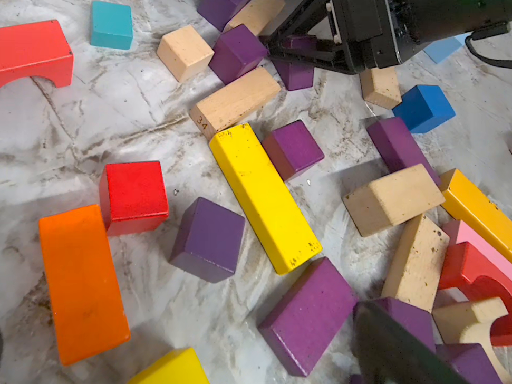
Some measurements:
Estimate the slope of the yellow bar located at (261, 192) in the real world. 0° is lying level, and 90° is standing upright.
2°
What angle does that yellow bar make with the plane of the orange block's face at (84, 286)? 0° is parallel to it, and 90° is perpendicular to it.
5°
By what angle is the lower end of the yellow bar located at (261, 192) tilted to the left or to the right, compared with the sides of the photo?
32° to the right
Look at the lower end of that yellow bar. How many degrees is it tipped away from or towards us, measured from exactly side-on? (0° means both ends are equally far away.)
1° away from us
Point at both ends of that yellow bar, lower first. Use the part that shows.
(304, 262) and (222, 129)
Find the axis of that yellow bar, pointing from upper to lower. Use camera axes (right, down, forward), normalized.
(0.54, 0.84, 0.00)
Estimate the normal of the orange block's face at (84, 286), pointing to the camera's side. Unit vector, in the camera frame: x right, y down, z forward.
(0.44, -0.38, -0.82)
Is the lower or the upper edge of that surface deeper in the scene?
The upper edge
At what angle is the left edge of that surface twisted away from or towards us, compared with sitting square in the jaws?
16° towards us
